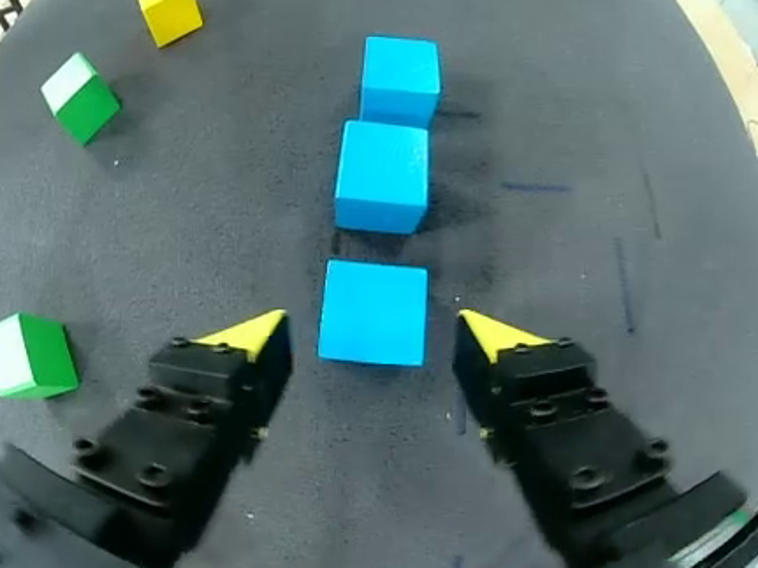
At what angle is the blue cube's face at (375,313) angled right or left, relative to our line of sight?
4 degrees right
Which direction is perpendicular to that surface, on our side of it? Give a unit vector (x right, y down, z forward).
[0.08, -0.17, -0.98]
